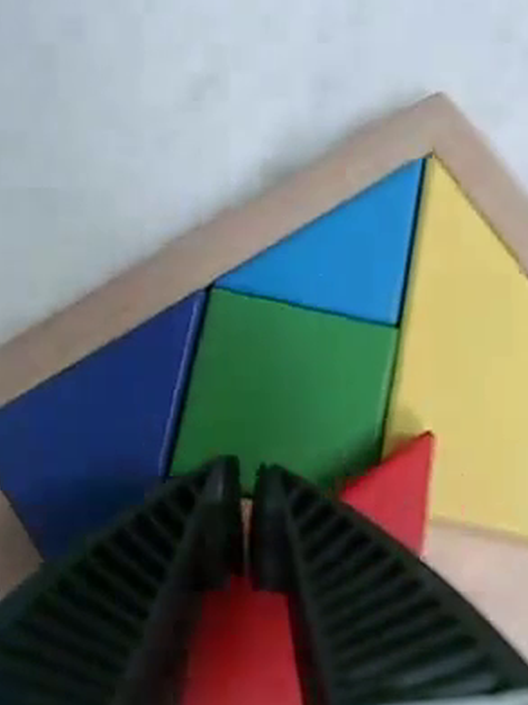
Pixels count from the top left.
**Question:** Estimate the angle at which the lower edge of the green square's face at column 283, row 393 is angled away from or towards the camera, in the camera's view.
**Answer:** 9° towards

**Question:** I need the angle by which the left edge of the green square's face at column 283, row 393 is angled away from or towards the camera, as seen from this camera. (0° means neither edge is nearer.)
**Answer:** 5° towards

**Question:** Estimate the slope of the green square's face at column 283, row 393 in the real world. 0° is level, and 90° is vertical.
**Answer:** 2°

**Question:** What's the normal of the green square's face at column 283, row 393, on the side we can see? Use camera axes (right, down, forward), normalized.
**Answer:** (0.07, -0.21, -0.97)

